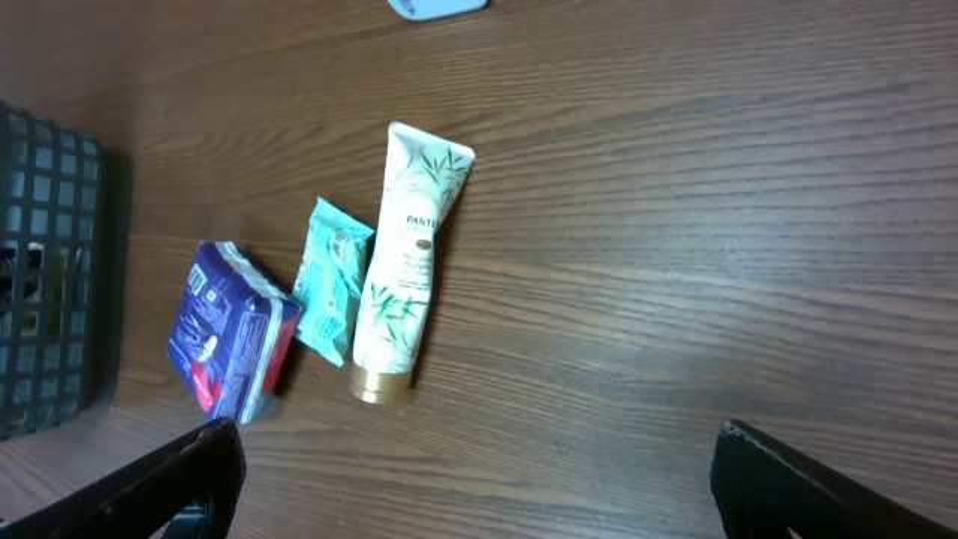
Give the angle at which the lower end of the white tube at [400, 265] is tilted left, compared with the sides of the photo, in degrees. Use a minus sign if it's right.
12

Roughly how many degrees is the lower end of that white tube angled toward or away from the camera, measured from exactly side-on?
Away by 6 degrees.

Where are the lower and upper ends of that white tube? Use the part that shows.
[371, 402] and [428, 130]

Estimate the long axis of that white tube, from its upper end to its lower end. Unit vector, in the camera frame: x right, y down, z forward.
x=-0.22, y=0.97, z=0.06

